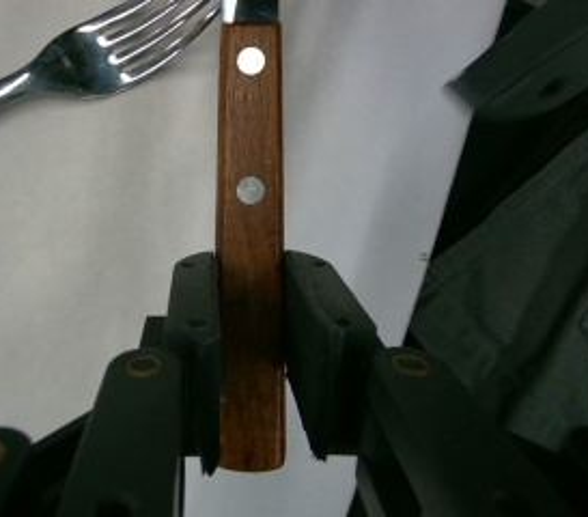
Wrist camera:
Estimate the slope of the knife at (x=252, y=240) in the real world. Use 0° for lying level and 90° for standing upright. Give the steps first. Ends: upper (x=249, y=1); lower (x=254, y=471)
Axis, lower to upper (right, down, forward): (-0.01, -1.00, 0.03)
Up: (0.33, -0.04, -0.94)
Result: 0 degrees.
